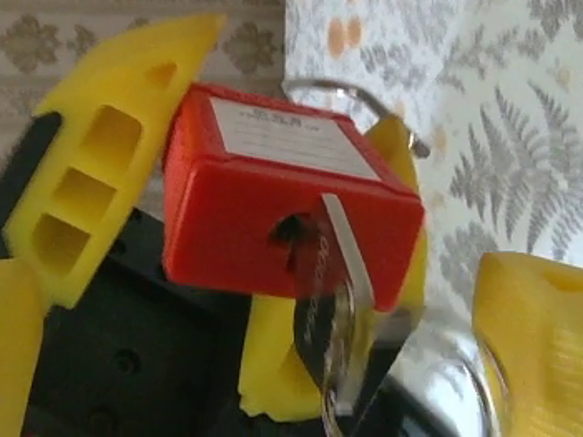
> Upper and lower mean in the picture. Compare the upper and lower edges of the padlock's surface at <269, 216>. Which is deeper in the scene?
The lower edge
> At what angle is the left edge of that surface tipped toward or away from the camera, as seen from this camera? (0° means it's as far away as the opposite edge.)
Toward the camera by 8 degrees
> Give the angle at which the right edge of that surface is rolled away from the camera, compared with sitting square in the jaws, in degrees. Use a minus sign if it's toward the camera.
5
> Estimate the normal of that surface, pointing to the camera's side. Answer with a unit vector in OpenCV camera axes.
(0.16, 0.49, -0.85)
